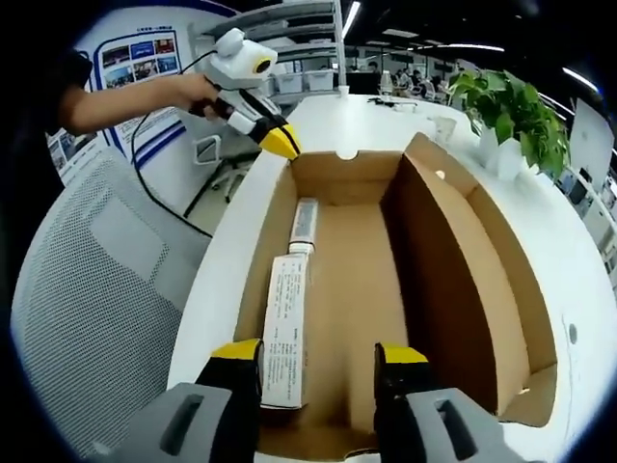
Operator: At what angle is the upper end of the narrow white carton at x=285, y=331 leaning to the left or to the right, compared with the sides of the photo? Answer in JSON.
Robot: {"direction": "right", "degrees": 4}
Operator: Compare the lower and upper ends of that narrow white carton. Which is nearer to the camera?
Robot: Lower.
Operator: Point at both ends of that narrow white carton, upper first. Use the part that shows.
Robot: x=291, y=253 and x=281, y=409
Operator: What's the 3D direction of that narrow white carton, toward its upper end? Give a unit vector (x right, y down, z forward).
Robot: (0.03, -0.71, 0.70)
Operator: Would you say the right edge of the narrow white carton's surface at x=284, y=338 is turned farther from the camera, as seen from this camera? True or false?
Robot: False.
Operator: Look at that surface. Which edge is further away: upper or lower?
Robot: Upper.
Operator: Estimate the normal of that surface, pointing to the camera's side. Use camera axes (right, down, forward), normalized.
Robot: (-0.07, -0.70, -0.71)
